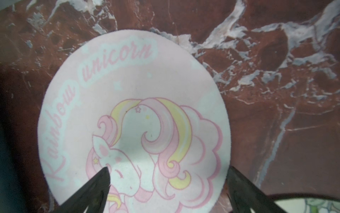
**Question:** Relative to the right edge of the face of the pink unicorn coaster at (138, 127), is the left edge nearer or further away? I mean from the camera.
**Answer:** further away

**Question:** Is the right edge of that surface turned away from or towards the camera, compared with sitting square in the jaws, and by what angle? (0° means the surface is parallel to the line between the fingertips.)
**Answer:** towards by 7°

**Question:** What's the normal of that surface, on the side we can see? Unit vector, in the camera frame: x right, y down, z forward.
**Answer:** x=-0.10, y=0.04, z=-0.99

